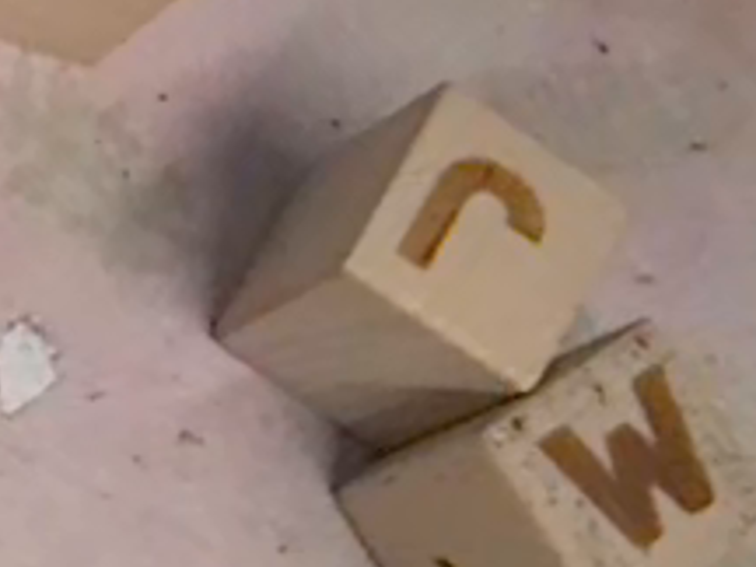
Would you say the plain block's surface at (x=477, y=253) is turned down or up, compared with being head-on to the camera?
up
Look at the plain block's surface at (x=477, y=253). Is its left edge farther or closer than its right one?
closer
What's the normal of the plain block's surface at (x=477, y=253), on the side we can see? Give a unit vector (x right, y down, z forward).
(0.56, -0.28, -0.78)
